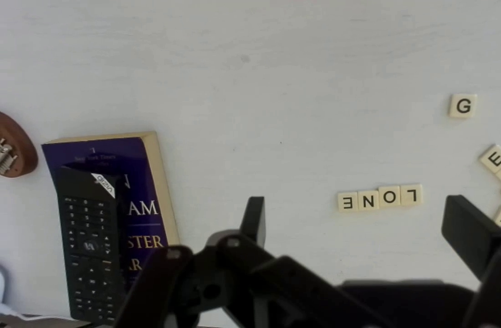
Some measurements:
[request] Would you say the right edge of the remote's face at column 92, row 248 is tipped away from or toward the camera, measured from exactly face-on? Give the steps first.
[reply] Normal (right, down, forward): [-0.22, 0.28, -0.93]
Result: Toward.
